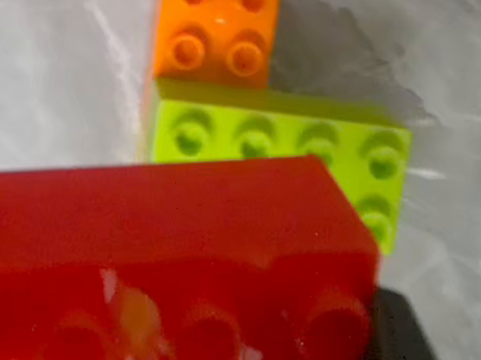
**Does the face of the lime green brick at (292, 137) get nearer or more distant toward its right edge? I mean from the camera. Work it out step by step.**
Normal (right, down, forward): [0.23, 0.37, -0.90]
Result: More distant

